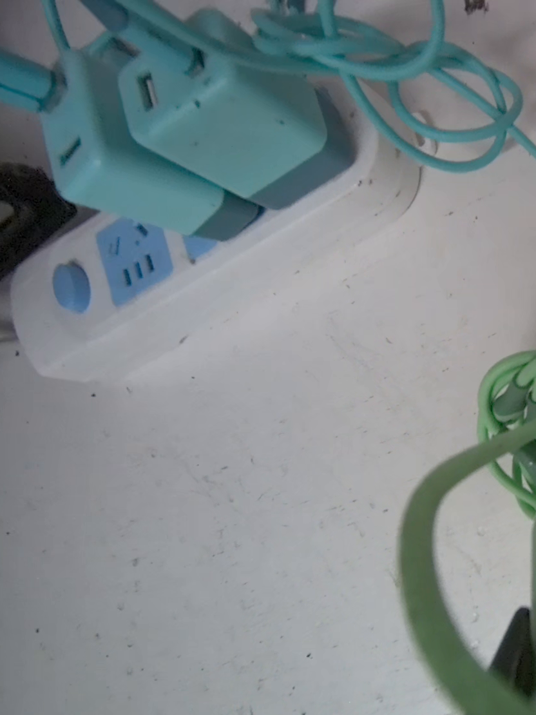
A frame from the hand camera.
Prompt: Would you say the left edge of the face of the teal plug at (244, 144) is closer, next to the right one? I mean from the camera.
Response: Yes

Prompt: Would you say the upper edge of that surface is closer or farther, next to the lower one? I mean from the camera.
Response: Closer

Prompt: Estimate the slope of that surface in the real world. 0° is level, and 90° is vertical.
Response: 88 deg

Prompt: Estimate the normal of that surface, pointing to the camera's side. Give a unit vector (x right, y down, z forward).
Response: (0.22, 0.89, -0.40)

